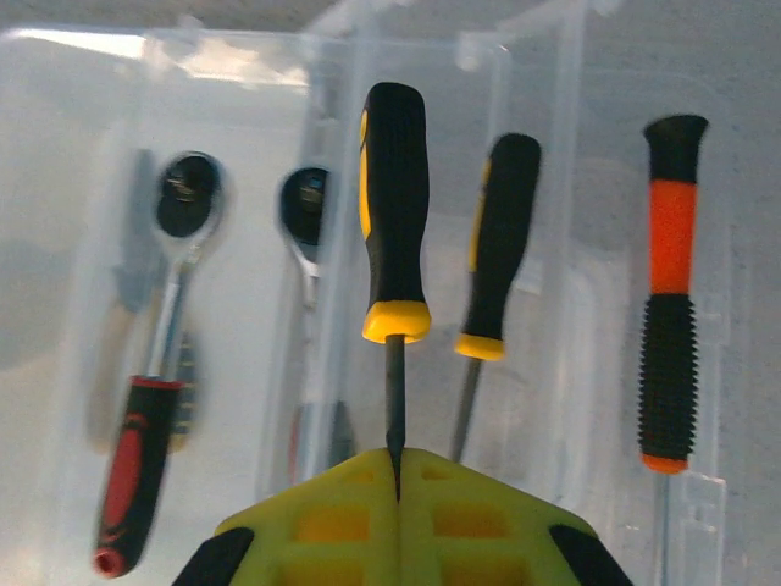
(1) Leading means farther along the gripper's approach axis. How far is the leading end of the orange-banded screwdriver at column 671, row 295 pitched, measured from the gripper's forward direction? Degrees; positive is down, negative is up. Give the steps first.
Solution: Ends: upper column 671, row 115; lower column 669, row 474
Axis, lower to upper (right, down, forward): (0.08, -0.99, 0.14)
Fingers: (0.01, -0.43, 0.90)
Result: -56
